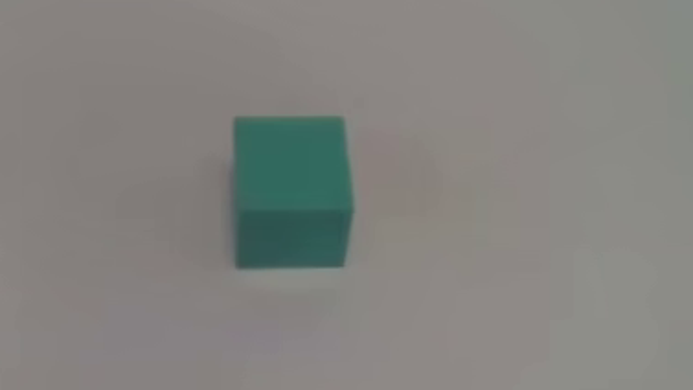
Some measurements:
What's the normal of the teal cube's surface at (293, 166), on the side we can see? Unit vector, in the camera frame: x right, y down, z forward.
[0.10, -0.55, -0.83]

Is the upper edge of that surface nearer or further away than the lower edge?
further away

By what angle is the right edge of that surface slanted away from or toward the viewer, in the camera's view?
4° away from the viewer

